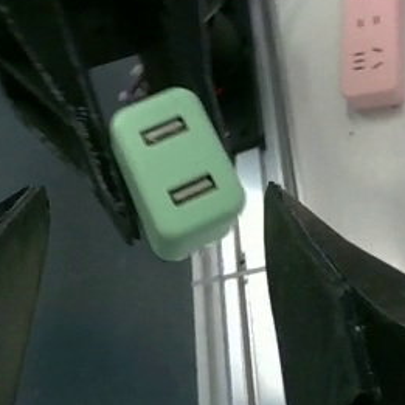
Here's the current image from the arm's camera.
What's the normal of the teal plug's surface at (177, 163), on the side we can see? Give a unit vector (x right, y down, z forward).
[0.06, -0.25, -0.97]
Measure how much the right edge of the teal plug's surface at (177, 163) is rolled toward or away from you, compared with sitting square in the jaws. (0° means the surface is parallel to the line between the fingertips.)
2 degrees away from me
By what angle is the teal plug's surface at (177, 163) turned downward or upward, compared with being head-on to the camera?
18 degrees upward
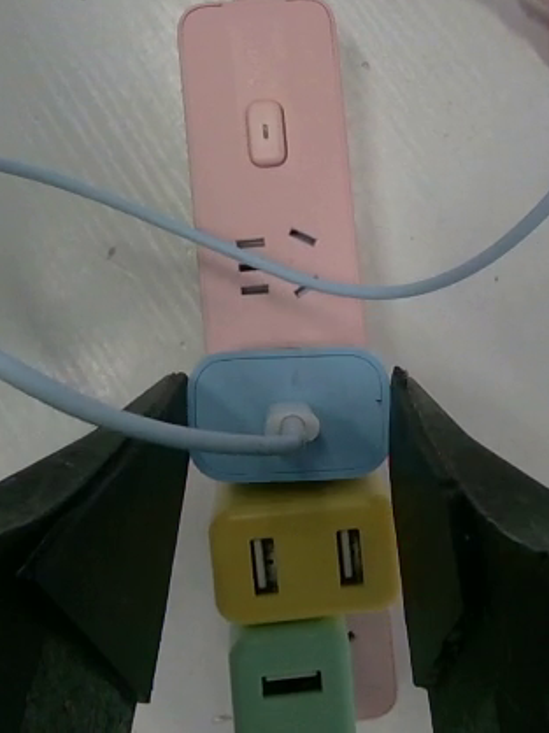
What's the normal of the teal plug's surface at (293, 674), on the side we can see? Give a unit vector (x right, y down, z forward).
[0.00, 0.08, -1.00]
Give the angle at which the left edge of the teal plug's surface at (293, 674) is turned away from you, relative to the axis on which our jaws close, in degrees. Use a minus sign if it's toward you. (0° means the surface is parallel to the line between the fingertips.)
-4
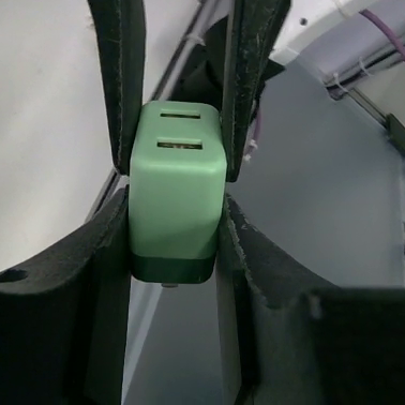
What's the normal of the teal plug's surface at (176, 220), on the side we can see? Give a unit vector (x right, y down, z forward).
[0.00, 0.54, -0.84]
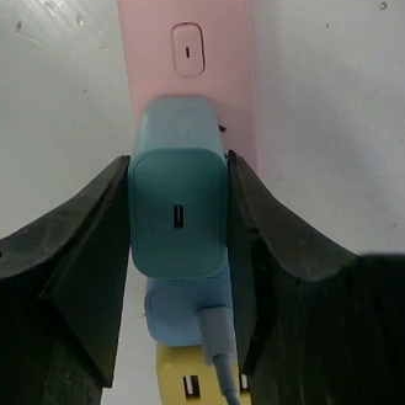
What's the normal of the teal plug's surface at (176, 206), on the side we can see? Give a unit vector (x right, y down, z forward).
[0.04, 0.43, -0.90]
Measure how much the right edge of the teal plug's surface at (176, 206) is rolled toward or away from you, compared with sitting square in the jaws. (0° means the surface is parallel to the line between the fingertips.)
2 degrees away from me
